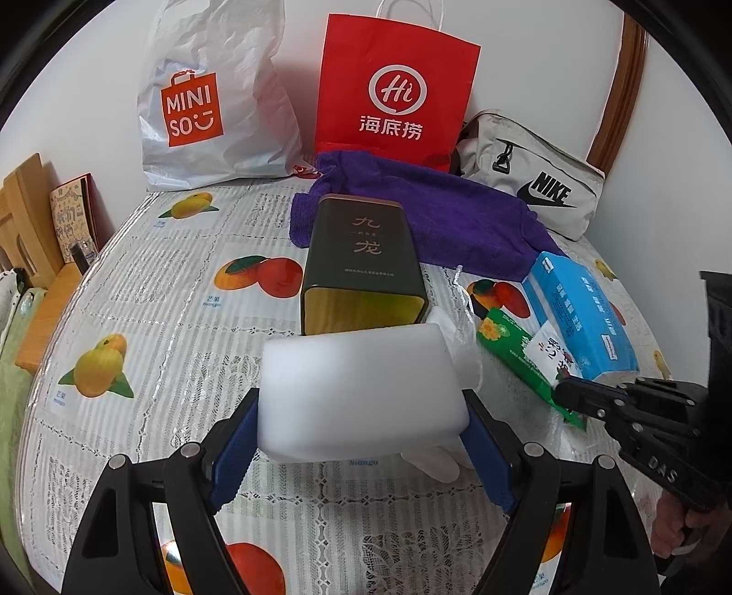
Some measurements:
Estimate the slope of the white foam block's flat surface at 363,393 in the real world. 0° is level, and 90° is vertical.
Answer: 8°.
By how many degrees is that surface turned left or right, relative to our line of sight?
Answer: 1° right.
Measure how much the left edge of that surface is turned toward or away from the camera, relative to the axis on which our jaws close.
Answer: 0°.
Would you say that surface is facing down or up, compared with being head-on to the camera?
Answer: Up.
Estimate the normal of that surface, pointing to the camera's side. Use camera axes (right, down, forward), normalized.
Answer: [0.03, -0.65, -0.76]
